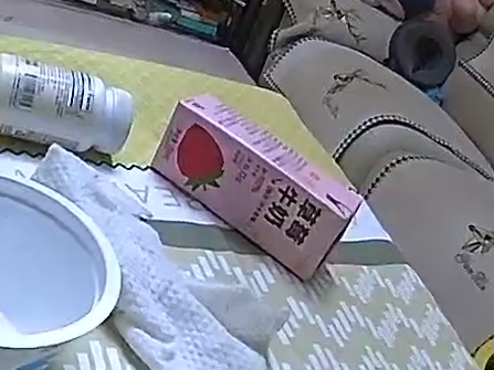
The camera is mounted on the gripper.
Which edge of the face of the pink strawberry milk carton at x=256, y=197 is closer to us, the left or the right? right
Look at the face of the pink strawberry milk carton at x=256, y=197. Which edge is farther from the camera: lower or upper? lower
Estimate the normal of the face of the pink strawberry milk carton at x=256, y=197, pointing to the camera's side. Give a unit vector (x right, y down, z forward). (-0.38, 0.22, -0.90)
